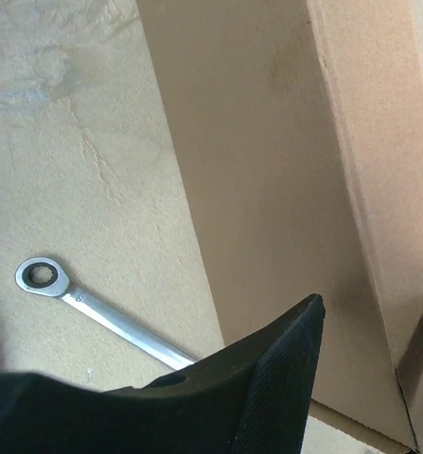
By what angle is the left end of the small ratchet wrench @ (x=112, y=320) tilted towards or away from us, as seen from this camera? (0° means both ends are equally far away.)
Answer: Towards by 9 degrees.
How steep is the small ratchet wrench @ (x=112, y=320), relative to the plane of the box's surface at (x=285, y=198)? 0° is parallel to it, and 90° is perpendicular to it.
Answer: 36 degrees.
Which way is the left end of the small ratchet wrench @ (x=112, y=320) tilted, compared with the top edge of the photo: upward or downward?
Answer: Up.
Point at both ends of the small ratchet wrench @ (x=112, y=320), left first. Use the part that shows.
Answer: (x=21, y=264) and (x=190, y=368)
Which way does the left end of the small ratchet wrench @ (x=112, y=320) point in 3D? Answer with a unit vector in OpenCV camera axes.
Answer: x=-0.72, y=-0.67, z=-0.17
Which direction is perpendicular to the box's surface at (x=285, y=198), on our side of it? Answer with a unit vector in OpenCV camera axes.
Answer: x=-0.93, y=0.20, z=-0.30
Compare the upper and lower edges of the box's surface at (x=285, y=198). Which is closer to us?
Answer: Upper.
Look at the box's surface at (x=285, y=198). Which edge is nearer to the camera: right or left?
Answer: Right.
